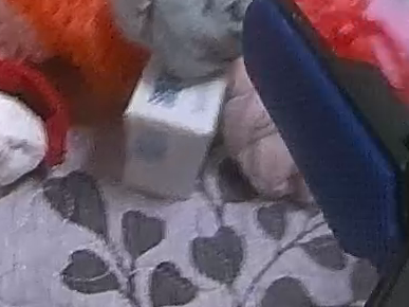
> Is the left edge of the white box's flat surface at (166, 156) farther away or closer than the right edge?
Farther away.
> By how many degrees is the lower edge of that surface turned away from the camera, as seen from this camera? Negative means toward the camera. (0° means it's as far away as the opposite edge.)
58
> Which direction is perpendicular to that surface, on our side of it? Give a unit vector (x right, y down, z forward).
x=-0.19, y=0.83, z=-0.52
